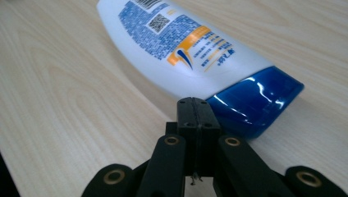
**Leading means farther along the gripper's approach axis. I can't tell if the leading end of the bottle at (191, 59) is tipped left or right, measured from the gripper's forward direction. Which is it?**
left

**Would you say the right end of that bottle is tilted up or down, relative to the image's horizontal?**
down

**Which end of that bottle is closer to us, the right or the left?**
right

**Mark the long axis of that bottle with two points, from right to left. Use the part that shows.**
(281, 114) and (98, 3)

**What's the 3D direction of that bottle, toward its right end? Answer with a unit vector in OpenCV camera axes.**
x=0.77, y=0.56, z=-0.32

